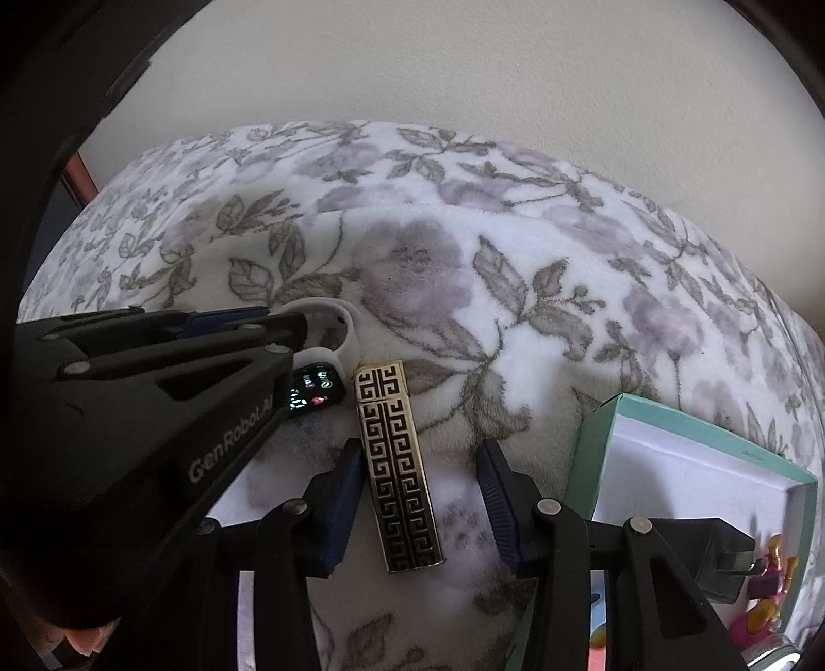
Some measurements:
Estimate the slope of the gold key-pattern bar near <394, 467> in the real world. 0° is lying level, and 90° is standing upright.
0°
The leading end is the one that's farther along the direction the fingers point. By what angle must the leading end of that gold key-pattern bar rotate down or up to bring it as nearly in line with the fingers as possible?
Turn it 50° down
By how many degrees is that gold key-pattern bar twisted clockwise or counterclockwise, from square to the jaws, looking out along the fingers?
14° counterclockwise
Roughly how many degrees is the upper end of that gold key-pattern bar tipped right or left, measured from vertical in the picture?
10° left
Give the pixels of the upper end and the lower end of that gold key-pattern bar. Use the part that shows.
<378, 363> and <413, 569>
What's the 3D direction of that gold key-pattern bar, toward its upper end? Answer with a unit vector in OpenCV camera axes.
x=-0.17, y=-0.85, z=0.49
